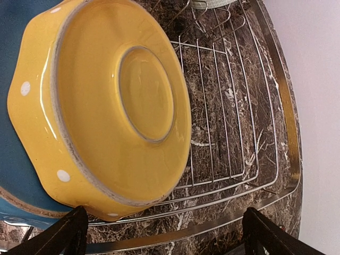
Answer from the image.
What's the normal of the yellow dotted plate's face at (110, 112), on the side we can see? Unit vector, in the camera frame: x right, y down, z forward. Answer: [0.89, -0.12, -0.45]
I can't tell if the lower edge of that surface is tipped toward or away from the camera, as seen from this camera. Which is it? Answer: Toward the camera.
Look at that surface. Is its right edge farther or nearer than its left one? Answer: Farther.
